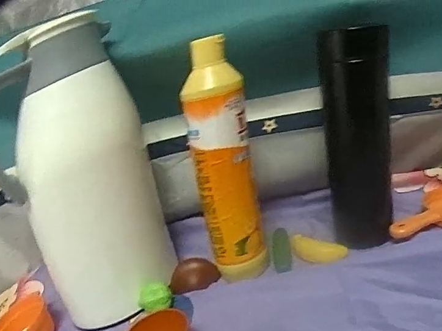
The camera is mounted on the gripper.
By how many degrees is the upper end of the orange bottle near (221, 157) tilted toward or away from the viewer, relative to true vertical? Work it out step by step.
Ends: upper (207, 37); lower (246, 279)
Axis, lower to upper (right, down, forward): x=-0.21, y=-0.95, z=-0.24
Up: x=-0.23, y=-0.93, z=-0.29
Result: away from the viewer by 3 deg
